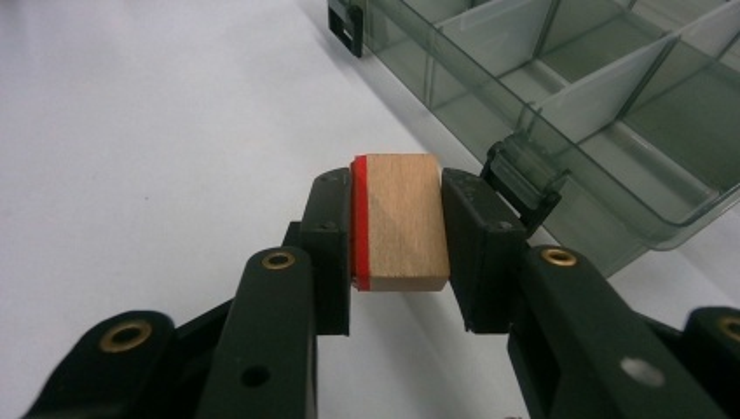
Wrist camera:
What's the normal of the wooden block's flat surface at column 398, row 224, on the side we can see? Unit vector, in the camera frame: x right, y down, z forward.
x=-0.02, y=-0.38, z=-0.92
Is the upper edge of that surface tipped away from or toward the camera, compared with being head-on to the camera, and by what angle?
20° away from the camera
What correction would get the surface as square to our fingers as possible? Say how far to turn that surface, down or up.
turn it 40° down
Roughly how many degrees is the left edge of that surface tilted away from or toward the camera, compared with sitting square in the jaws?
1° away from the camera
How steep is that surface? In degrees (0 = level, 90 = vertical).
8°
